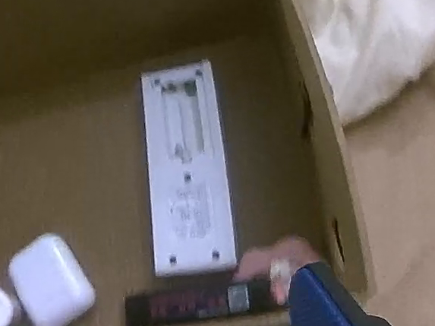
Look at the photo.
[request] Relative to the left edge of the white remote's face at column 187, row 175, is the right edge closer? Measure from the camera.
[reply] Yep
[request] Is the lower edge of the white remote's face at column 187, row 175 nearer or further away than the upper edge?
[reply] Nearer
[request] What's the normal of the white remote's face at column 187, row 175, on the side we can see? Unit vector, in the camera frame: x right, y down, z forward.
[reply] (-0.15, -0.32, -0.94)
